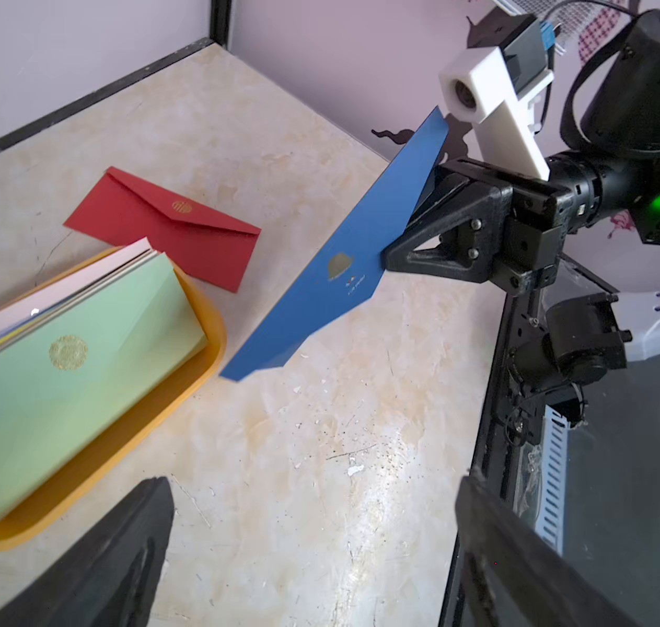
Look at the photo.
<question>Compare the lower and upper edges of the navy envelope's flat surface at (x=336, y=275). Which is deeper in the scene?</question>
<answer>Lower</answer>
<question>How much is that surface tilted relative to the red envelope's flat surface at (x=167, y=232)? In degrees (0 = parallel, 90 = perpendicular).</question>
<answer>55°</answer>
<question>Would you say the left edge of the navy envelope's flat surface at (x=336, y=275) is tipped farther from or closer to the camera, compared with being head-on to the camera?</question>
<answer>Closer</answer>
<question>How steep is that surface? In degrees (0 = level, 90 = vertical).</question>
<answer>55°</answer>
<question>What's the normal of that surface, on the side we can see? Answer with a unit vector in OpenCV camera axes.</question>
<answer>x=0.33, y=0.47, z=-0.82</answer>
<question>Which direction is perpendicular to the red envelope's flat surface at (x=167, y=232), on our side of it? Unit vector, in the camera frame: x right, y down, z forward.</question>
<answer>x=0.36, y=-0.45, z=-0.82</answer>
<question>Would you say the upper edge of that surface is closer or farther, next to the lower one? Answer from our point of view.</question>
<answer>Farther</answer>
